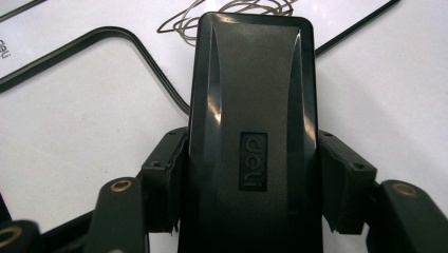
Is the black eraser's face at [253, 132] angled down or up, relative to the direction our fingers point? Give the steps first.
Normal (right, down, forward): x=-0.01, y=-0.25, z=-0.97
Fingers: x=-0.01, y=-0.31, z=0.95
Result: Up
